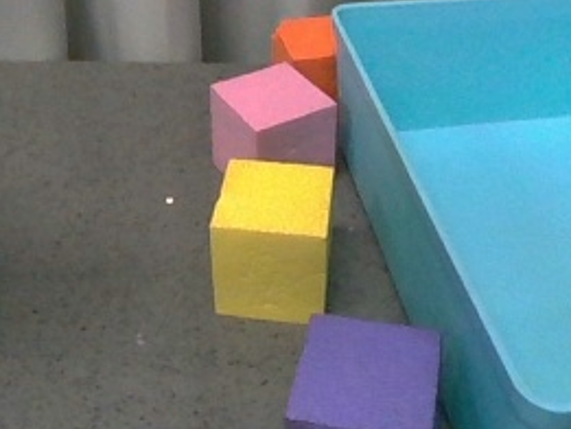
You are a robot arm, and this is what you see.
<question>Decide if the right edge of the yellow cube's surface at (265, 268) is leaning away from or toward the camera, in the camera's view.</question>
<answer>Toward the camera</answer>
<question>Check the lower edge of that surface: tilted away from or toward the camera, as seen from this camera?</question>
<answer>Away from the camera</answer>
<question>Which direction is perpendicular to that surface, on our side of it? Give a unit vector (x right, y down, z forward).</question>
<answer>x=-0.15, y=0.66, z=-0.74</answer>
